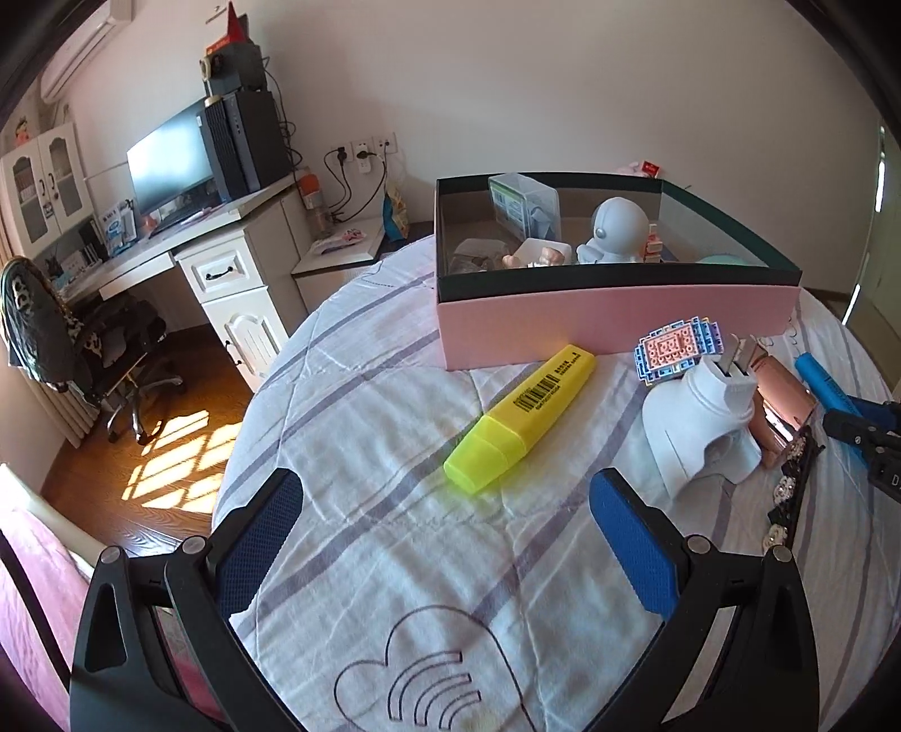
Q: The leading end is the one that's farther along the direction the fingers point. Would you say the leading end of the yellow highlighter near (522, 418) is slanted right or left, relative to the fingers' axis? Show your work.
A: Ends: upper (587, 350); lower (454, 484)
Axis, lower to upper (right, down, forward): x=0.70, y=-0.51, z=0.50
Fingers: x=-0.03, y=-0.25, z=0.97
Result: Right
